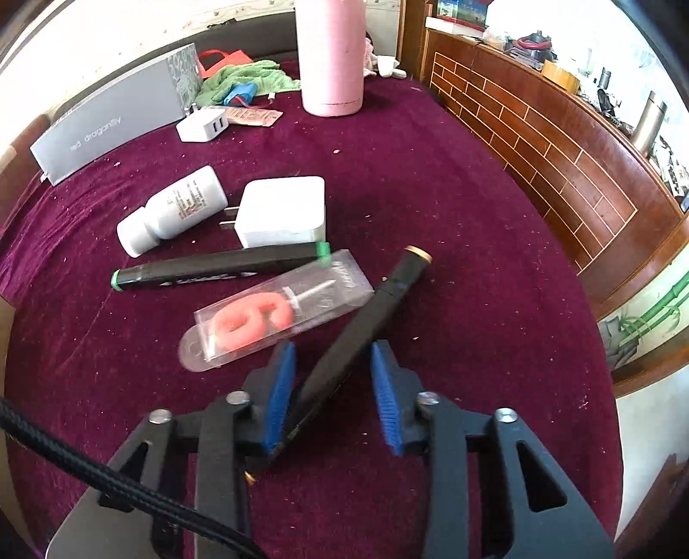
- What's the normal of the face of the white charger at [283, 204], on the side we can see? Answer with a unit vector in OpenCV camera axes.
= (0.03, -0.45, -0.89)
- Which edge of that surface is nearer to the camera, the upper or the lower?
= Lower
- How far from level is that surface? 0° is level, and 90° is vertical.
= 3 degrees
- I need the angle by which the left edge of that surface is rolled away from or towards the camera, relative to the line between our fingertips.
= Away by 1 degree
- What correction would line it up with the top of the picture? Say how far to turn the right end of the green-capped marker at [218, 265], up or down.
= Turn it down by 8 degrees
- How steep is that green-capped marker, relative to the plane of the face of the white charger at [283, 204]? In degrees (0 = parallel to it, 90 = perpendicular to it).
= 2 degrees
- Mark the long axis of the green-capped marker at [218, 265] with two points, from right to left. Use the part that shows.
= [329, 252] and [110, 282]
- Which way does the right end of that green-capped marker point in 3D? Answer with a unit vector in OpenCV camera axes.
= (0.99, -0.11, 0.12)
